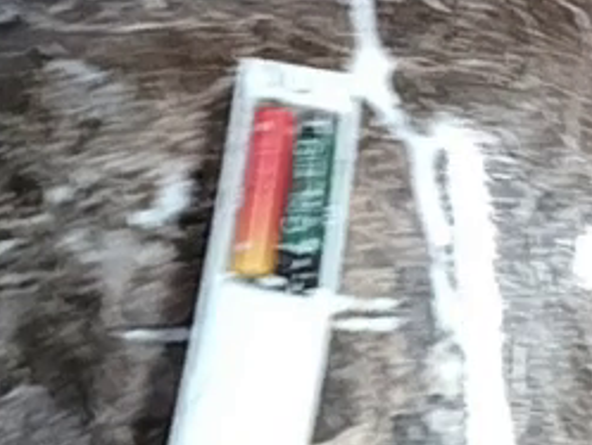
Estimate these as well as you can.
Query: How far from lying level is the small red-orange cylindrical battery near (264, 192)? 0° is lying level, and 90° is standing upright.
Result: 1°
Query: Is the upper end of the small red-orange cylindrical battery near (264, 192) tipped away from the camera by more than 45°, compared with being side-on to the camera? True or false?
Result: False
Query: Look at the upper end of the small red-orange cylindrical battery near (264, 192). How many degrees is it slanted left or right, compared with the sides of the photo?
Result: 8° right
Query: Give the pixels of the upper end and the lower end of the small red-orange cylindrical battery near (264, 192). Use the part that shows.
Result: (275, 107) and (252, 278)
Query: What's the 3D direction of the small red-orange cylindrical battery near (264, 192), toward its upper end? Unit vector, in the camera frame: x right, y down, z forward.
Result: [0.12, -0.93, 0.34]
